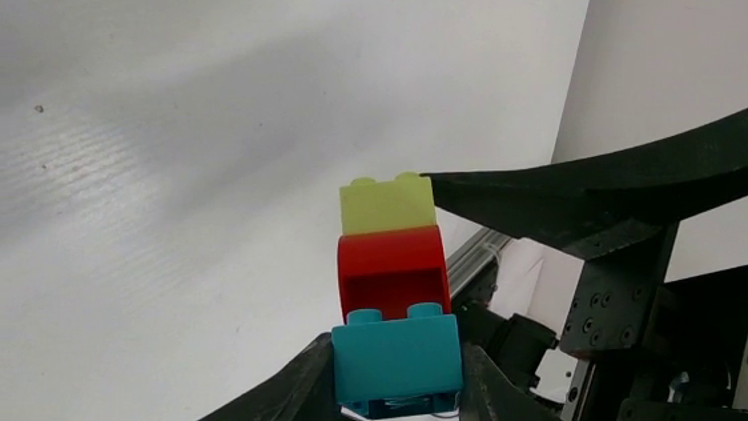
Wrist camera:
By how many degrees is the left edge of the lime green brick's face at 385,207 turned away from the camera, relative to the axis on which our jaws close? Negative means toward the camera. 1
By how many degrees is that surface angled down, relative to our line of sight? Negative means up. -34
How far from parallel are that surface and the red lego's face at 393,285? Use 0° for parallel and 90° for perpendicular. 20°.
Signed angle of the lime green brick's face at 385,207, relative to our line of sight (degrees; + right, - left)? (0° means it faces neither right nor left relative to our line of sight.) -6
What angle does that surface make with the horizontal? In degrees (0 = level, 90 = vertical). 81°.
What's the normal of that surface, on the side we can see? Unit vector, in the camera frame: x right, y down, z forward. [-0.11, -0.56, -0.82]
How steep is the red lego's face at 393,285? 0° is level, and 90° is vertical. 69°.
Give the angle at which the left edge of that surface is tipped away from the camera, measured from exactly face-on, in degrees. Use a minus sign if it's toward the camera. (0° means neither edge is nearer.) 2
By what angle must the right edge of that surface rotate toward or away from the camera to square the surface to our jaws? Turn it toward the camera by 1°.
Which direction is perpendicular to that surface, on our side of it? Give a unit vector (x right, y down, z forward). [-0.07, -0.24, -0.97]
